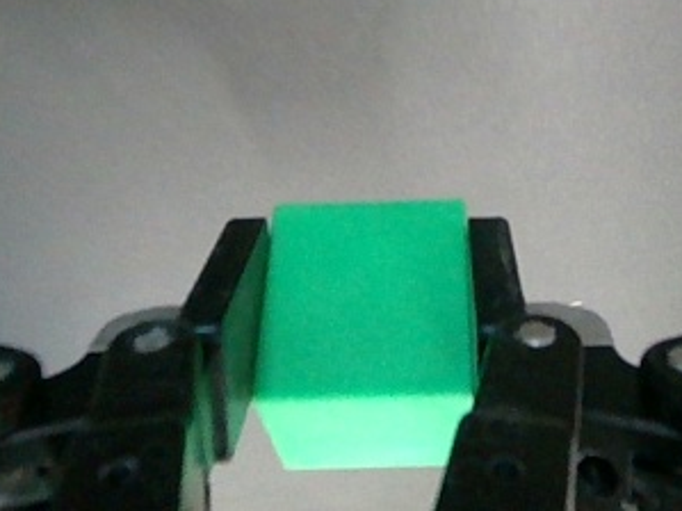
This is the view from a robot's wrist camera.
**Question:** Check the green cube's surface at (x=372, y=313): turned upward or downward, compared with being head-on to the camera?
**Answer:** up

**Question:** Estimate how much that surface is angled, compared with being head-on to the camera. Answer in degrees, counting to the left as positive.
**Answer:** 6

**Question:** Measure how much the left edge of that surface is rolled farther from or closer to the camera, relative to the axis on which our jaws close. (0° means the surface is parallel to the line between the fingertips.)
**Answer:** farther by 2 degrees

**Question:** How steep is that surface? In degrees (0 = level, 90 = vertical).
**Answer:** 89 degrees

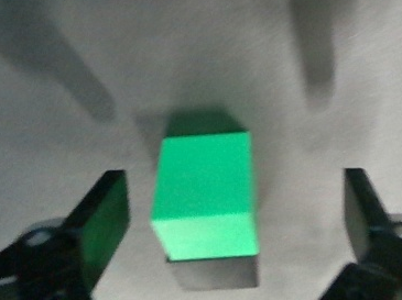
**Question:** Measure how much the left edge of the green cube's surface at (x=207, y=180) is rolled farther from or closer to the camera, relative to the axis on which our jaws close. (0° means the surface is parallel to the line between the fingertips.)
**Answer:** farther by 3 degrees

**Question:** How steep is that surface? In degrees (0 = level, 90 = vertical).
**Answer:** 86 degrees

